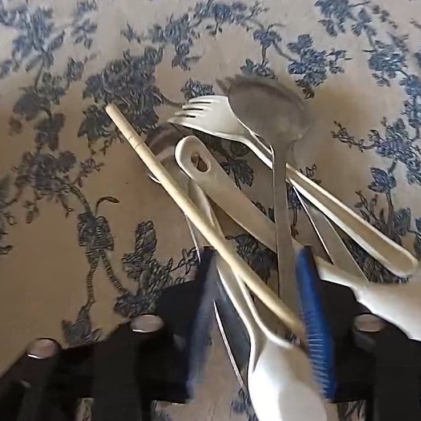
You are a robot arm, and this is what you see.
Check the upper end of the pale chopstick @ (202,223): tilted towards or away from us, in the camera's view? Away from us.
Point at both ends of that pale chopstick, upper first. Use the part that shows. (107,105) and (304,335)
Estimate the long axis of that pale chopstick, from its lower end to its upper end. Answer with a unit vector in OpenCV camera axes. [-0.64, -0.73, 0.25]
